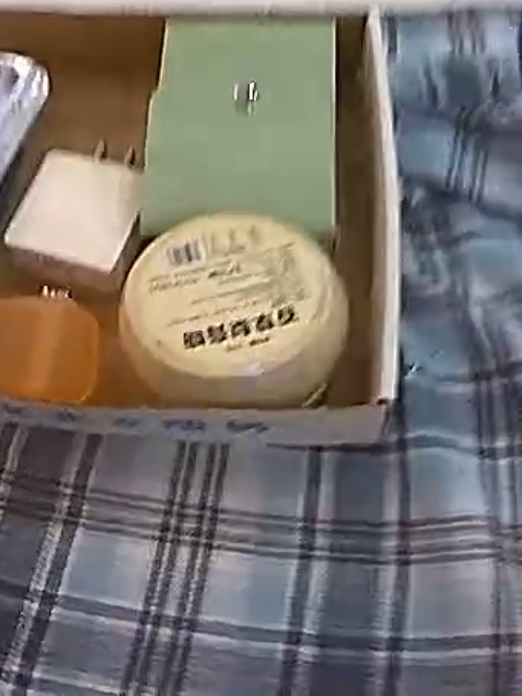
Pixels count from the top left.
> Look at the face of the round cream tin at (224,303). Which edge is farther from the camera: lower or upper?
Upper.
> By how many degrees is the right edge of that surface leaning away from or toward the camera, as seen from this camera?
5 degrees toward.
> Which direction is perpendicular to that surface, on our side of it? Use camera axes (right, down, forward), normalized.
(-0.05, -0.48, -0.87)
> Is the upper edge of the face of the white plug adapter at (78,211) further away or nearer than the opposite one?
Further away.
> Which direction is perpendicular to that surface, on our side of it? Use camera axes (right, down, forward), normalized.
(-0.04, -0.43, -0.90)
